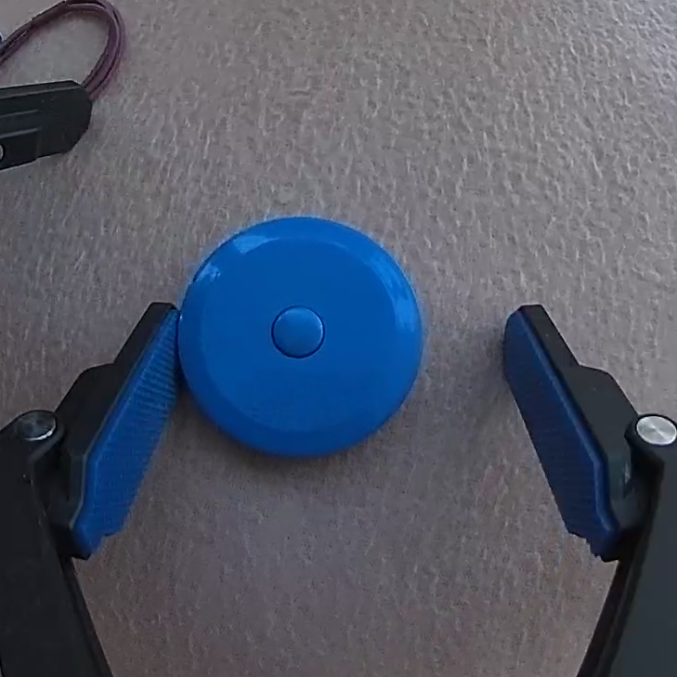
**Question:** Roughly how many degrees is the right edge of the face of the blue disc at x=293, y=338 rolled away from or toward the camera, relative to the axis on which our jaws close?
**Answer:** 0 degrees

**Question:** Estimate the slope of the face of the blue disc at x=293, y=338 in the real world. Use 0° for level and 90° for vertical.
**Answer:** 4 degrees

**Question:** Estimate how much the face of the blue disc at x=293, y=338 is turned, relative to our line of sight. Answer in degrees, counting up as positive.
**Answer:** 4

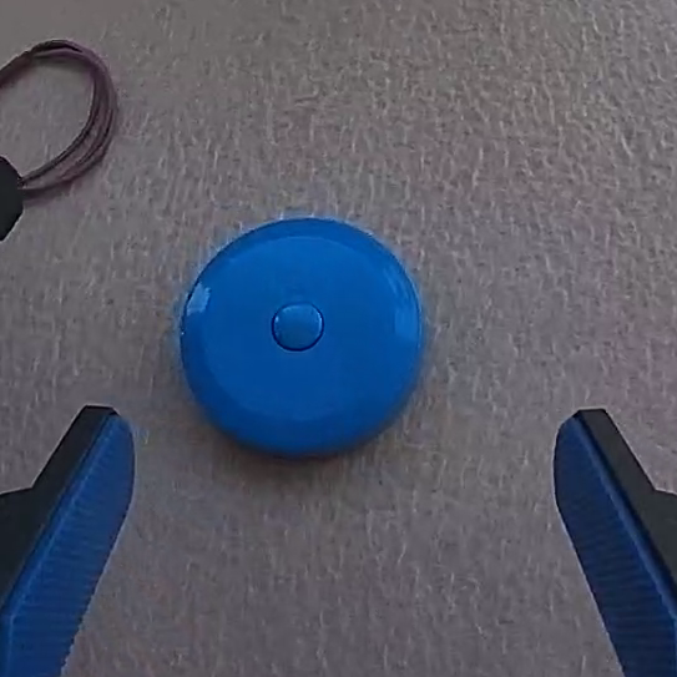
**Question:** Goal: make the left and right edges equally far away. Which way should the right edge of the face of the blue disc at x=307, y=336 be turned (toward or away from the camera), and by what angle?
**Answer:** turn it away from the camera by 9 degrees

